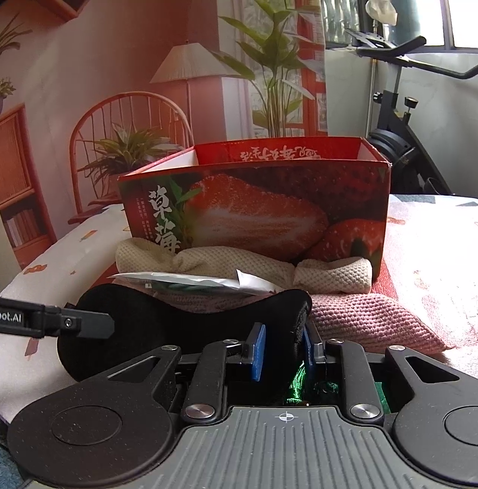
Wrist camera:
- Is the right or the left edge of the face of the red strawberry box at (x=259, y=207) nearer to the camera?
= right
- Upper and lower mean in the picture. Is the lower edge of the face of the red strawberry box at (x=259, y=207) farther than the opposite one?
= yep
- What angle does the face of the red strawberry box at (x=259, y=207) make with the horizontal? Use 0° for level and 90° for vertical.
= 90 deg
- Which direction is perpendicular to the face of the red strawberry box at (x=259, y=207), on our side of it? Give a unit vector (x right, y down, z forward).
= (-0.30, 0.46, -0.84)
